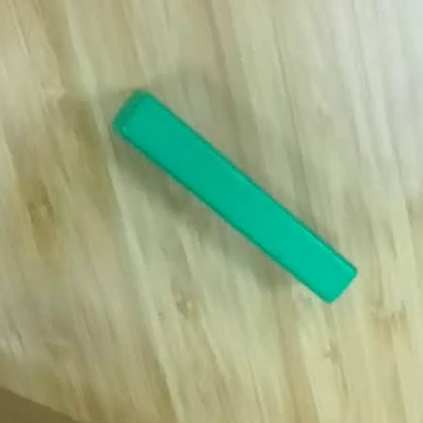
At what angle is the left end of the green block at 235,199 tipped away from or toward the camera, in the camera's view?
Toward by 18°.

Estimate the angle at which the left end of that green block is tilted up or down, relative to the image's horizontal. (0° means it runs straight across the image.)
Up by 40°.

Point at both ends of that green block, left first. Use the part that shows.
123,106 and 344,289

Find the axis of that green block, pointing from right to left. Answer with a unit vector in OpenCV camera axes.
[-0.75, -0.60, -0.28]

